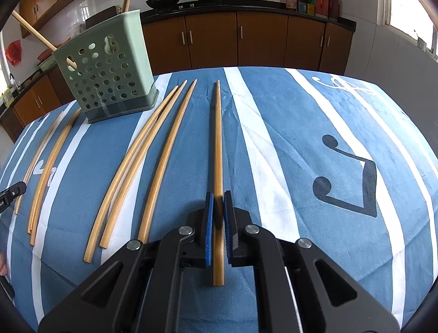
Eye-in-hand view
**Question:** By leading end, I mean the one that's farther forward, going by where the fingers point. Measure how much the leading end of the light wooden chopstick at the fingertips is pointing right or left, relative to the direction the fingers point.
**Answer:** 0 degrees

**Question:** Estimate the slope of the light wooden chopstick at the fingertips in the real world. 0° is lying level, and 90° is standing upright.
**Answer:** 0 degrees

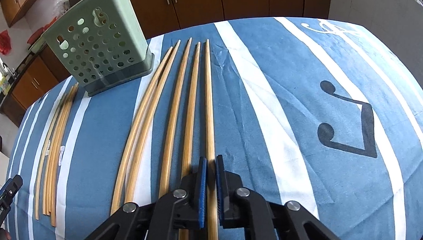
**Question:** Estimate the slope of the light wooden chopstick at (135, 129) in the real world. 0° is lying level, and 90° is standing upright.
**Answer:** 0 degrees

